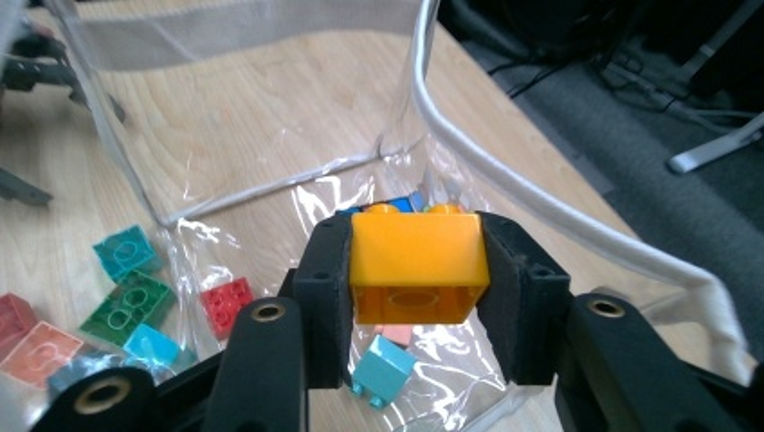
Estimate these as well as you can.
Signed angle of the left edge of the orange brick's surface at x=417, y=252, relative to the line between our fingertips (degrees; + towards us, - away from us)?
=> 0
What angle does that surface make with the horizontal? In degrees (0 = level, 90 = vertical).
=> 9°
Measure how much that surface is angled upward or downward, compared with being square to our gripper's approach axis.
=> 45° upward
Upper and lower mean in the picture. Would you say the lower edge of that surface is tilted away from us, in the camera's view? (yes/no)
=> no
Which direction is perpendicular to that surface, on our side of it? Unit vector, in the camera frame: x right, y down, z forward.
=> x=0.01, y=-0.45, z=-0.89
